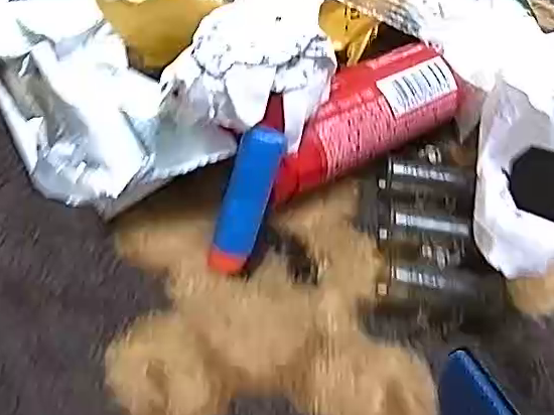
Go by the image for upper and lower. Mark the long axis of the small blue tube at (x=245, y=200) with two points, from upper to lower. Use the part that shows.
(x=266, y=126) and (x=224, y=273)
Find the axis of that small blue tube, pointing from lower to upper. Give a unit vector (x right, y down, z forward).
(0.28, -0.91, -0.30)
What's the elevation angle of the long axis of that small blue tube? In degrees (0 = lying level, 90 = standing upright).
55°
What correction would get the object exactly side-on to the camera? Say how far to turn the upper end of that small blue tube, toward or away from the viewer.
turn it away from the viewer by 18°
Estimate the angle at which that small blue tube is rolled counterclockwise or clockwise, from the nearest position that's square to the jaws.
CW by 13°
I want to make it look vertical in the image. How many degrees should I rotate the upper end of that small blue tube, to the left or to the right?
turn it left by 16°
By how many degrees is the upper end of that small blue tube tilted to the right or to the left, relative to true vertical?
right by 2°
